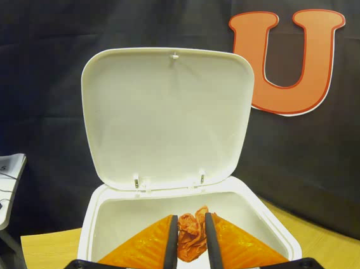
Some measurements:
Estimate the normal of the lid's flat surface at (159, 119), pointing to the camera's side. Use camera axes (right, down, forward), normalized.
x=0.20, y=0.45, z=-0.87
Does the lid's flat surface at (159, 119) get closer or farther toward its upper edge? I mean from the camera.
Closer.
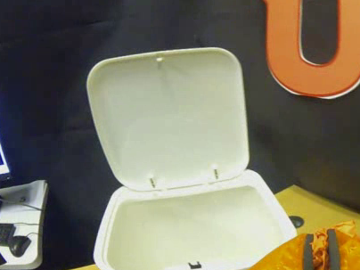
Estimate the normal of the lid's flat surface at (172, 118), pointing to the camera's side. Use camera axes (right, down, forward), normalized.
x=0.03, y=0.41, z=-0.91
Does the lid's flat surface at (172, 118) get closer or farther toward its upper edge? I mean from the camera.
Closer.
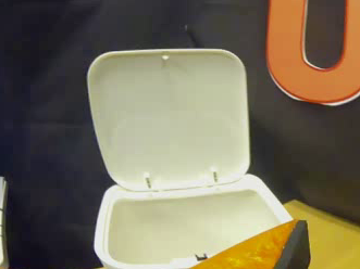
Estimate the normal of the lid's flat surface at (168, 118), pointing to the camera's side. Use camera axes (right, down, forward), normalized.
x=0.08, y=0.37, z=-0.92
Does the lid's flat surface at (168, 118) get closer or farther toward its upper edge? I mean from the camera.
Closer.
